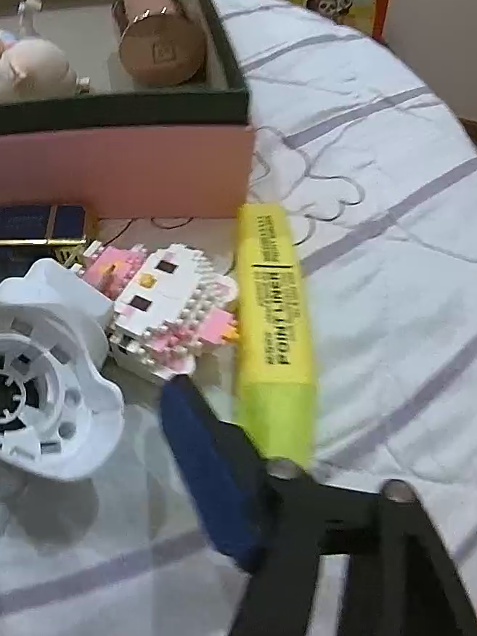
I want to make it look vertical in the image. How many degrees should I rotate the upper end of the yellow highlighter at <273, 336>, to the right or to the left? Turn it right by 6°
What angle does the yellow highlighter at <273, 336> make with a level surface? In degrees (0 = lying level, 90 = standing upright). 2°
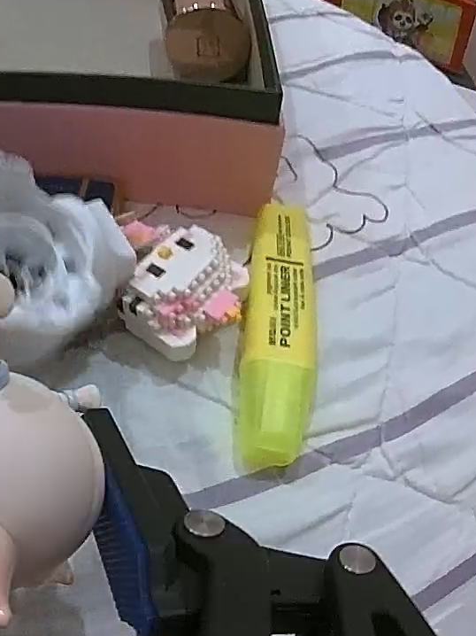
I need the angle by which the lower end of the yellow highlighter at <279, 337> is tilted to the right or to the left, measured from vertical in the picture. Left by 3°
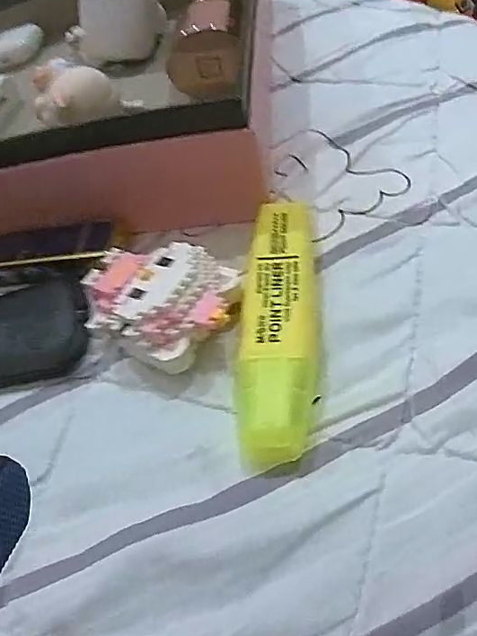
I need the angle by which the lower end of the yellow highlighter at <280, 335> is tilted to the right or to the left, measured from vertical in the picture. Left by 2°
